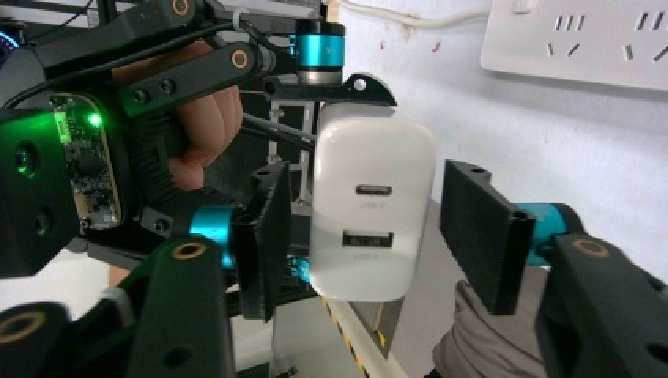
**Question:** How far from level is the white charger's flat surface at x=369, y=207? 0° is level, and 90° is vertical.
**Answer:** 63 deg

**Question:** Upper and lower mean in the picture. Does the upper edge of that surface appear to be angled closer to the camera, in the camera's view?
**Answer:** yep

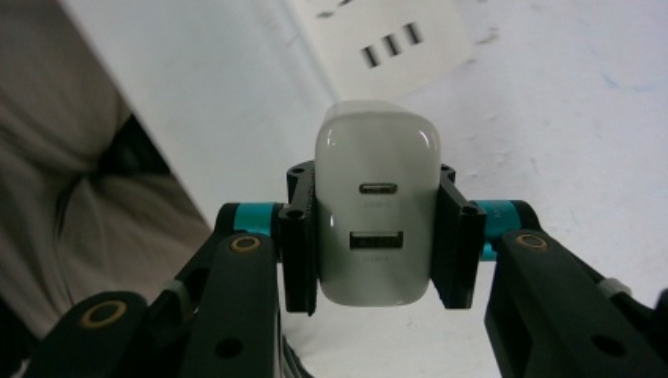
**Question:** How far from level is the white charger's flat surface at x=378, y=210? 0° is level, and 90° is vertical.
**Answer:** 1 deg

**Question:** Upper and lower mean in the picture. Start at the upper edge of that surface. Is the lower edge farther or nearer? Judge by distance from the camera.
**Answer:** farther

